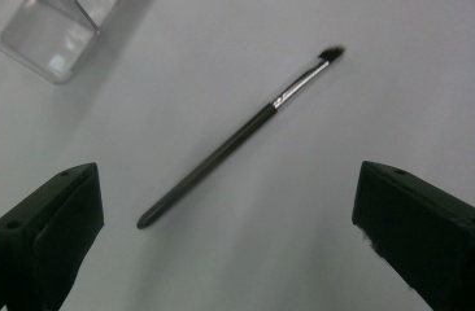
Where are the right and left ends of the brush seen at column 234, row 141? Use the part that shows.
column 342, row 45 and column 138, row 227
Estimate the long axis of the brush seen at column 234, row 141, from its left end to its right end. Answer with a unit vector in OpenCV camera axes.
x=0.74, y=-0.67, z=0.13
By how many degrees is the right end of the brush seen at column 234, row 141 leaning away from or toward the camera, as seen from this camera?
11 degrees away
